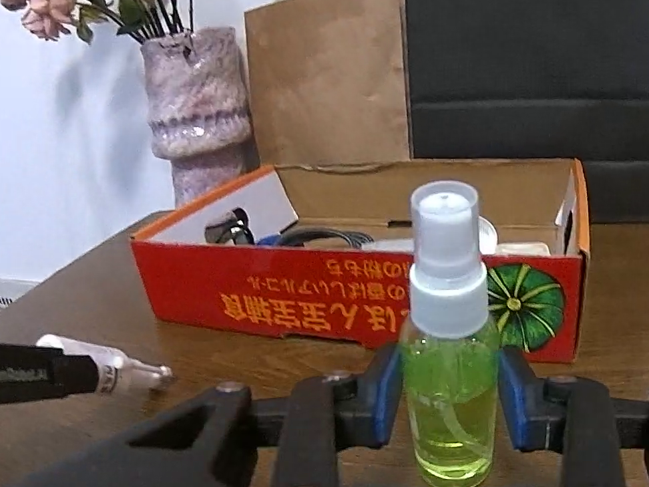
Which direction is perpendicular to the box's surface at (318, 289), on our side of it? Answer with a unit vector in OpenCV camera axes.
[-0.42, 0.43, -0.80]

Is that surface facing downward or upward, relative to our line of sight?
Downward.

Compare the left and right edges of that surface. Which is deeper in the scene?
The left edge.

